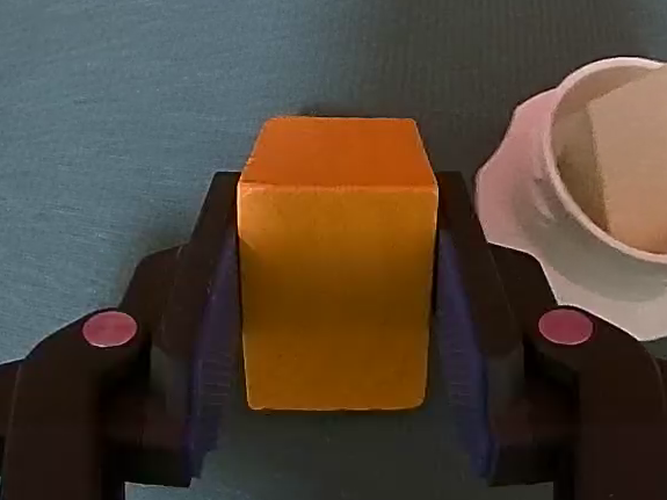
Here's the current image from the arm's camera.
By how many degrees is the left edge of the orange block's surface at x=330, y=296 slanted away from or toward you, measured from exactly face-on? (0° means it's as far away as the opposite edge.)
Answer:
away from me by 6°
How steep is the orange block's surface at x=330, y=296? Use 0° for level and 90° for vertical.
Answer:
46°
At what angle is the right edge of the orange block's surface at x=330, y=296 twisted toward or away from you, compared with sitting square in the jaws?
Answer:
toward me by 5°
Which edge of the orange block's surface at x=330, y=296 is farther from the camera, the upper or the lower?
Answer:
the lower edge
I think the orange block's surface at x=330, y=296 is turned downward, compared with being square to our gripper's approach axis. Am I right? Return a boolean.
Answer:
false
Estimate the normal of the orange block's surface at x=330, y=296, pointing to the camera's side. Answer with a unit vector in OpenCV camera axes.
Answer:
x=-0.09, y=0.36, z=-0.93
